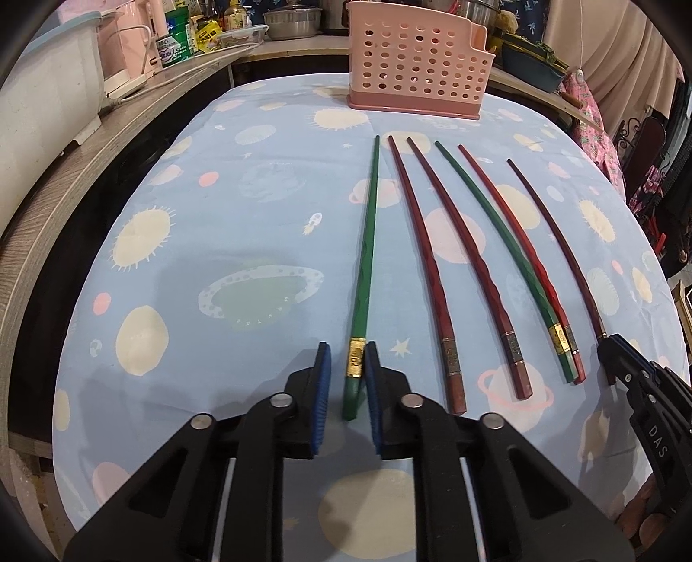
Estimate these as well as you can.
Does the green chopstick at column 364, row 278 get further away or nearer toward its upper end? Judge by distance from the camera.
Further away

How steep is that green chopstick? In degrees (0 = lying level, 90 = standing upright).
0°

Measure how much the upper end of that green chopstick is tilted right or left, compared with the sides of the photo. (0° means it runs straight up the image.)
6° right

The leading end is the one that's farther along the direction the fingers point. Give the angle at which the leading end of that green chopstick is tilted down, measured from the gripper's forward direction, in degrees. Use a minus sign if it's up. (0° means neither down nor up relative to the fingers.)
-44

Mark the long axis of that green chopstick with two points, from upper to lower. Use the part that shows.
column 377, row 135 and column 348, row 420

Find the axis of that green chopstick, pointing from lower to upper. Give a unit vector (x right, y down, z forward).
(0.12, -0.85, 0.51)

